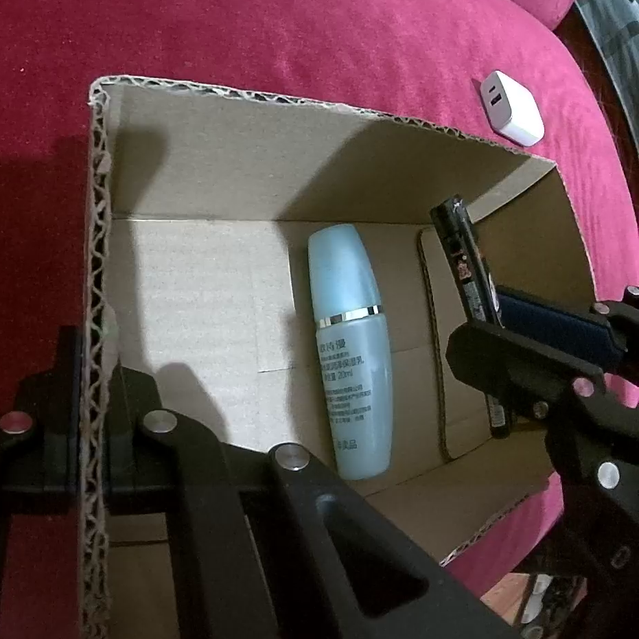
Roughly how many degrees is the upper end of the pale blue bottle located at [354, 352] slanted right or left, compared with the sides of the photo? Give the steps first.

Ends: upper [331, 226]; lower [361, 479]
Result: Left by 7 degrees.

